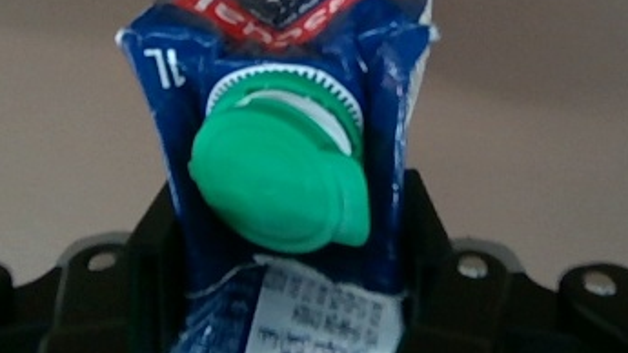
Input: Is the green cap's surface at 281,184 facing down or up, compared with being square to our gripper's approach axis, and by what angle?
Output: 8° down
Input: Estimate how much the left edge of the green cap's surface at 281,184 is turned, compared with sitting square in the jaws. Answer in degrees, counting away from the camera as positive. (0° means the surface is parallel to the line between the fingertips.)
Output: 12
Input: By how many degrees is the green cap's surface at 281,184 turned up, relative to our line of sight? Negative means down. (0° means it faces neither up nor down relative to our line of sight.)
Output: -33
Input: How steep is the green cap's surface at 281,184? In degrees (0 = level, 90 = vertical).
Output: 12°
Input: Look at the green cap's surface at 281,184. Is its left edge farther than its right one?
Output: yes
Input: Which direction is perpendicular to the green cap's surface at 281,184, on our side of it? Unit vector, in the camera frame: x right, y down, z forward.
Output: (-0.25, 0.52, -0.82)
